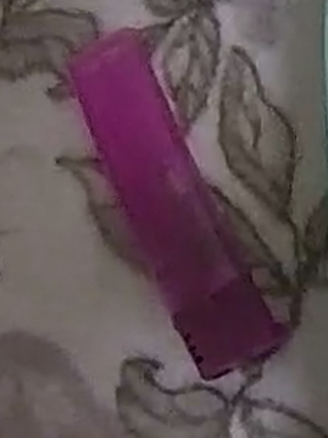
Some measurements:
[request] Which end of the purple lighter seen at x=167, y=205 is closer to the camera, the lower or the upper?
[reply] the lower end
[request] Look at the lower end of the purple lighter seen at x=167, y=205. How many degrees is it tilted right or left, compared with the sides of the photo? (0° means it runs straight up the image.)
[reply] right by 24 degrees
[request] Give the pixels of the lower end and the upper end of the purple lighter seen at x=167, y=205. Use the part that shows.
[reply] x=247, y=368 and x=98, y=38
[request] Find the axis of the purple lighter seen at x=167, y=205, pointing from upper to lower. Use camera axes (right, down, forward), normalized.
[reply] (0.40, 0.83, -0.38)
